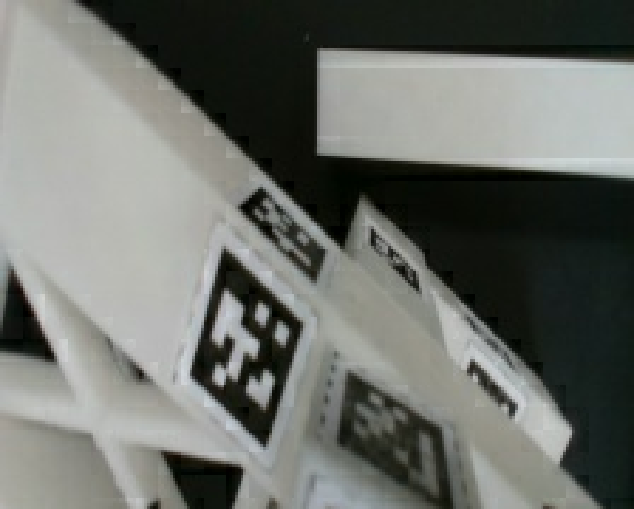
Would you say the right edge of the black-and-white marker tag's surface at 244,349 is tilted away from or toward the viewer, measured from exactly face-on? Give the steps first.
Normal (right, down, forward): x=-0.14, y=0.19, z=-0.97
Result: Toward the viewer
